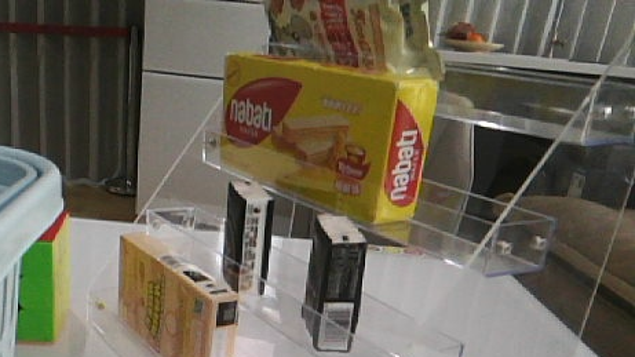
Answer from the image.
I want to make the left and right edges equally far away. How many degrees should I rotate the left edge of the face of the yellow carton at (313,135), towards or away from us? turn it 47 deg towards us
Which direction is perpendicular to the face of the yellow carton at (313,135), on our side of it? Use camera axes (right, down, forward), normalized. (-0.73, 0.04, -0.68)
